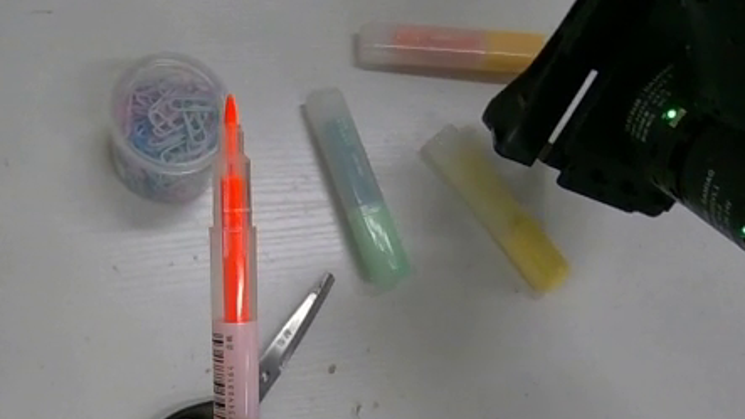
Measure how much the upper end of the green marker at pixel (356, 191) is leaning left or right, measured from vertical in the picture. 21° left
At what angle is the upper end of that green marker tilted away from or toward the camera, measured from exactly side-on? 15° away from the camera
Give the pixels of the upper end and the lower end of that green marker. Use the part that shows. (317, 90) and (393, 286)
